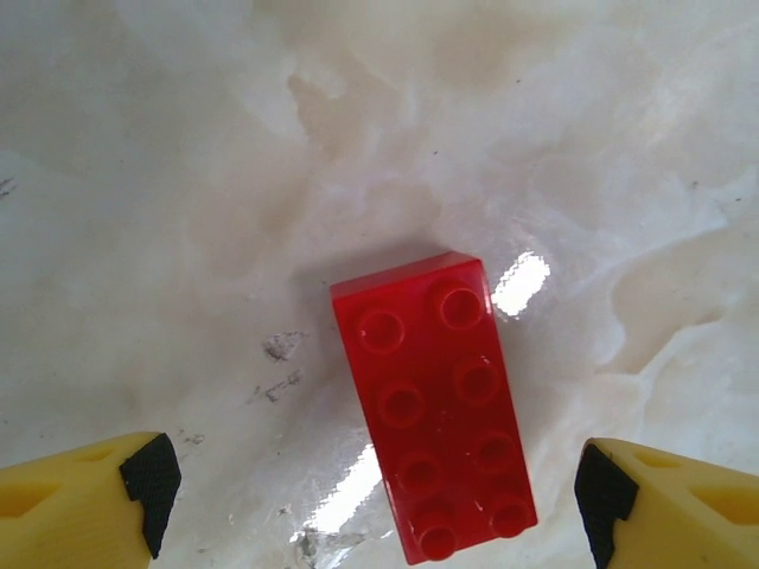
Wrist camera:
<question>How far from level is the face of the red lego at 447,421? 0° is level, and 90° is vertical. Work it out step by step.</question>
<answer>Normal (right, down, forward): x=0.11, y=0.15, z=-0.98
Up: x=0.12, y=0.15, z=-0.98
Result: 1 degree.</answer>
